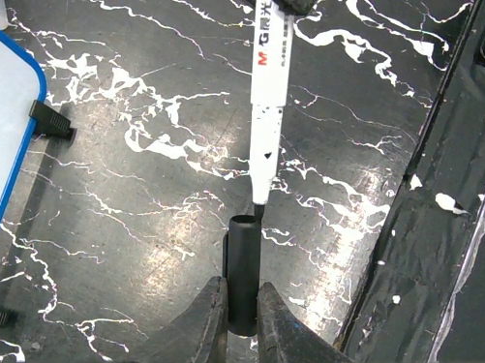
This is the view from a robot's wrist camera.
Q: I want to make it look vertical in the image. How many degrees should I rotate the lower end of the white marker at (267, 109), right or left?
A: Turn it right by 3 degrees.
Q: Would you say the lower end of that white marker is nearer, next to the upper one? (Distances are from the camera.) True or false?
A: False.
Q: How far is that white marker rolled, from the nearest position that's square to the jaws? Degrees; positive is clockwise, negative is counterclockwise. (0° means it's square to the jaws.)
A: 2
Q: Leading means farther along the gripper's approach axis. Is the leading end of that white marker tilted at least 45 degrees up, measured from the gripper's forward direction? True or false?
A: True.
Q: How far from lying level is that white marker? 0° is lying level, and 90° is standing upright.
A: 37 degrees.
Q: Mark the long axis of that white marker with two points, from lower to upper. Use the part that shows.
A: (261, 204) and (273, 0)
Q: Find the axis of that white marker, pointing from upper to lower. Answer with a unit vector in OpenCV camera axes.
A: x=-0.03, y=0.94, z=0.35
